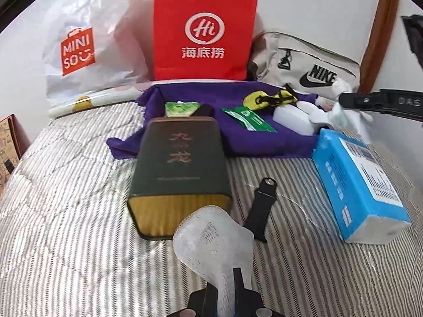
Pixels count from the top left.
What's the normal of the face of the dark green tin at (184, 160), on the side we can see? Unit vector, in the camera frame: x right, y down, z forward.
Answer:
(0.08, -0.78, -0.62)
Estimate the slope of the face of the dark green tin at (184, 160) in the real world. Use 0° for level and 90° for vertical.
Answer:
0 degrees.
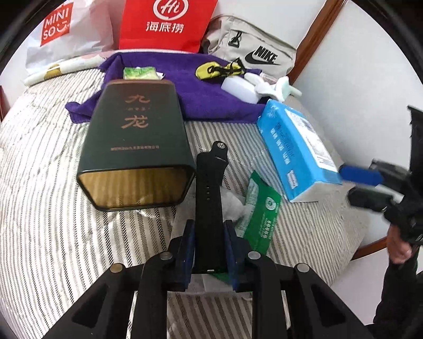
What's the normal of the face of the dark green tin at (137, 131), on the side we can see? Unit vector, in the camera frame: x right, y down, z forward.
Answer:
(0.33, -0.56, -0.76)
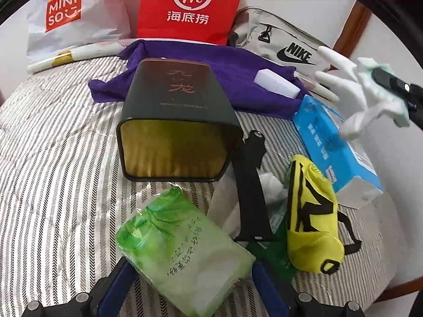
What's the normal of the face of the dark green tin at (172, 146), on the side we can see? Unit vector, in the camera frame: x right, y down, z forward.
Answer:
(0.15, 0.75, -0.64)
